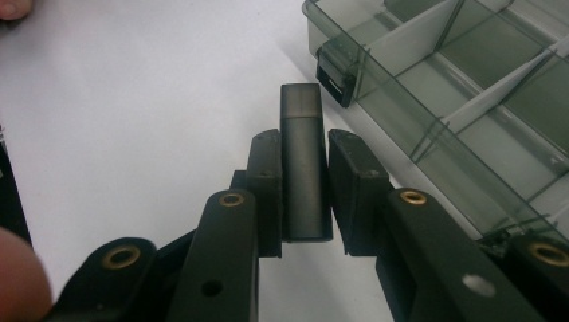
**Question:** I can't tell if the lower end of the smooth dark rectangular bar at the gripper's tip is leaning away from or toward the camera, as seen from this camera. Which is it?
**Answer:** toward

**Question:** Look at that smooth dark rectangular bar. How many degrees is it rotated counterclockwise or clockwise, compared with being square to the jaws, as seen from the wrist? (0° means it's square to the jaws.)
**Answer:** 1 deg counterclockwise

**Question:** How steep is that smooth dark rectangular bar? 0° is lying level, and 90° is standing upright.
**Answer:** 1 deg

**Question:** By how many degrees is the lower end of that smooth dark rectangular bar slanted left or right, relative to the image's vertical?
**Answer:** 2 deg right

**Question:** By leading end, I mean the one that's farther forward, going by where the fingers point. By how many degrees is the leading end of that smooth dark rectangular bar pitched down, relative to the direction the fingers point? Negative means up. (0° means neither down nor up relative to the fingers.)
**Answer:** -50

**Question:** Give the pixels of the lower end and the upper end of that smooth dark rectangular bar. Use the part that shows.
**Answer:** [307, 242] and [300, 82]

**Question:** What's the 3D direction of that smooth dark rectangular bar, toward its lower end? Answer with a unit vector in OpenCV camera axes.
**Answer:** (0.01, 0.93, -0.38)

